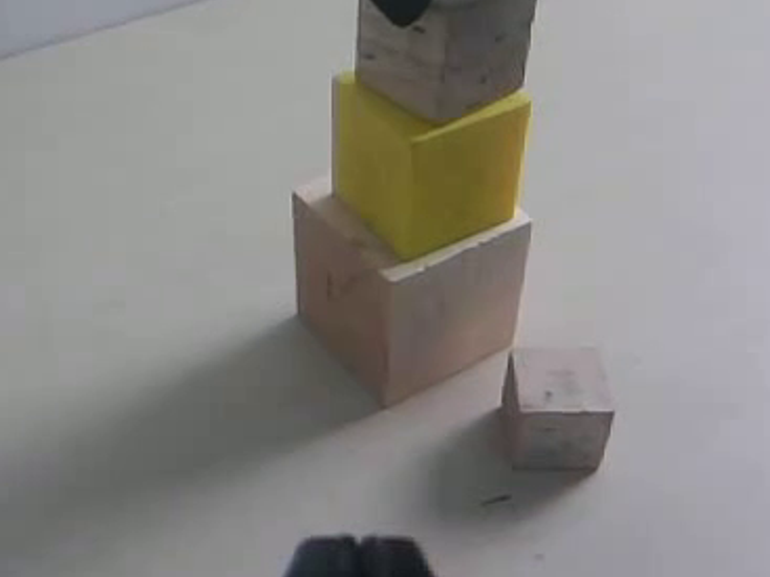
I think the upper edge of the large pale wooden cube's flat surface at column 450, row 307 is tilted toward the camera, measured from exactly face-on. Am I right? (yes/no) yes
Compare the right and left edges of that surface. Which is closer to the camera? the left edge
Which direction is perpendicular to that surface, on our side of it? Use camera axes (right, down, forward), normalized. [0.58, 0.55, -0.60]
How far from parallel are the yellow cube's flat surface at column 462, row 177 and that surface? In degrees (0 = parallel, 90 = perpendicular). 2 degrees
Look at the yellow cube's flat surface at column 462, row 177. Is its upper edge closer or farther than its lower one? closer
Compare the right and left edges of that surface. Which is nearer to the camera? the left edge
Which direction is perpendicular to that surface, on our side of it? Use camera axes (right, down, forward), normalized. [0.55, 0.56, -0.62]
